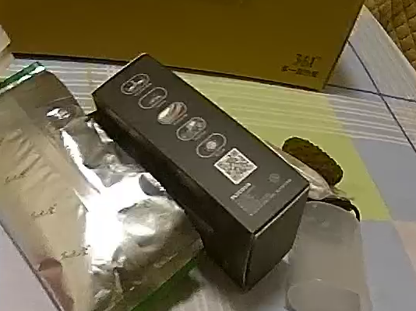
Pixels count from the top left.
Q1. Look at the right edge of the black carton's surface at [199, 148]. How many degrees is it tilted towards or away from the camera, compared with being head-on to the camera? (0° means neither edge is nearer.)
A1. 1 degree towards

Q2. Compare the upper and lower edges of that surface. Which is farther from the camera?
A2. upper

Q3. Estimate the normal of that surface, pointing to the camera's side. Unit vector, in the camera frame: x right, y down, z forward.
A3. x=0.00, y=-0.55, z=-0.83

